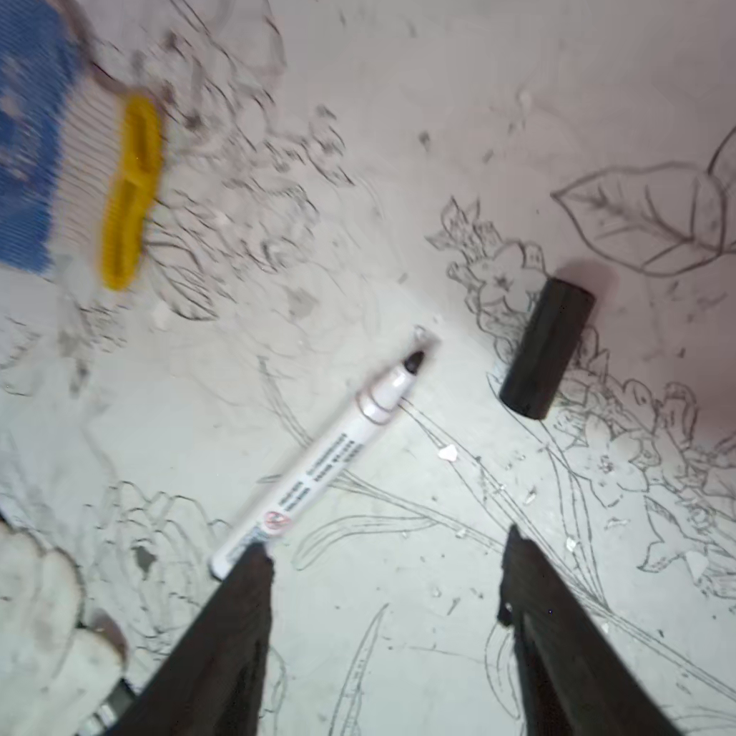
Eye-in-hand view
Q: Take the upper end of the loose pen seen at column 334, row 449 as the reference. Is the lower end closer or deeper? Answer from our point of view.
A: deeper
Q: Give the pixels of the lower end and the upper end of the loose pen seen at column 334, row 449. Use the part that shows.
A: column 212, row 575 and column 437, row 343
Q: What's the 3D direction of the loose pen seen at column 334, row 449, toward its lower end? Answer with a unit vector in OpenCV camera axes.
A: x=-0.62, y=0.63, z=0.48
